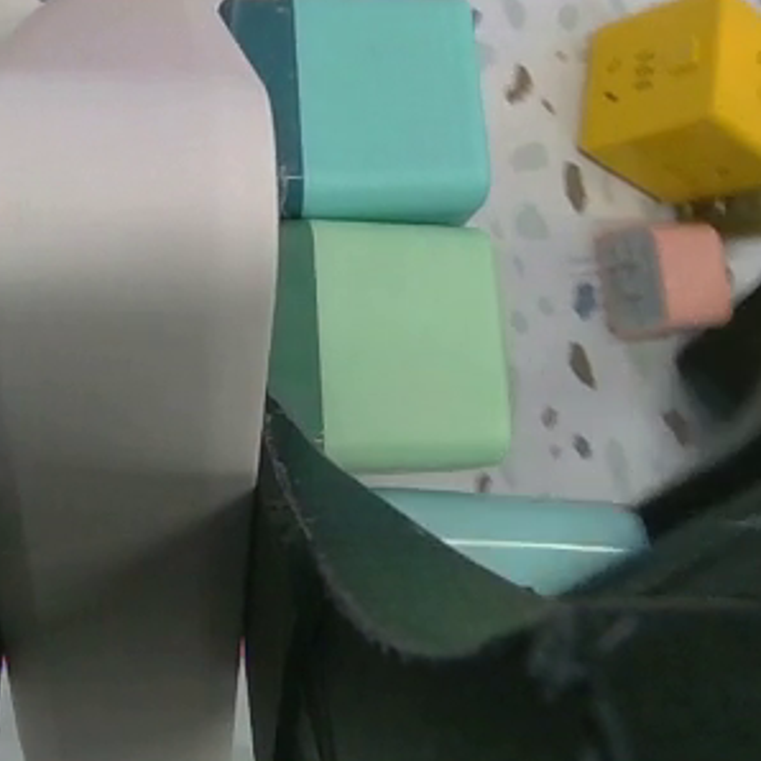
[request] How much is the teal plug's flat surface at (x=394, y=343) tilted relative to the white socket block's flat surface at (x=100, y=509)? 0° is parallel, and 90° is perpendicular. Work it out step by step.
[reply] Normal (right, down, forward): x=0.30, y=-0.17, z=-0.94
Other normal: x=0.20, y=0.68, z=-0.70
Result: 52°
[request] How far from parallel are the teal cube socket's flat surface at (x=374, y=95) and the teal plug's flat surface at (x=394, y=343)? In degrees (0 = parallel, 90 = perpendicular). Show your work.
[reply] Normal (right, down, forward): x=0.23, y=-0.17, z=-0.96
Other normal: x=0.30, y=-0.17, z=-0.94
Result: 4°
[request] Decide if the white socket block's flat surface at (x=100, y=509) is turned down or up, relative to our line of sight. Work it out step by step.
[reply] Normal (right, down, forward): x=0.20, y=0.68, z=-0.70
Result: Down
